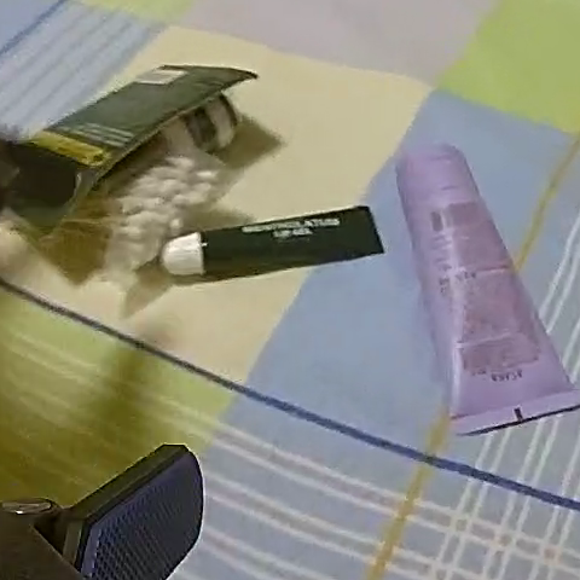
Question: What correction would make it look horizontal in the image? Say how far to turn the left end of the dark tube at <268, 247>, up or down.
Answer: turn it 9 degrees up

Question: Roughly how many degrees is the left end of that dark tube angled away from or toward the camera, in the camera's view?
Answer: 7 degrees toward

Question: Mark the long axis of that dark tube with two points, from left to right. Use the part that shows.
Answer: <156, 265> and <381, 230>

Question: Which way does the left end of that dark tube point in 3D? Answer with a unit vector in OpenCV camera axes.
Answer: [-0.98, 0.16, -0.13]

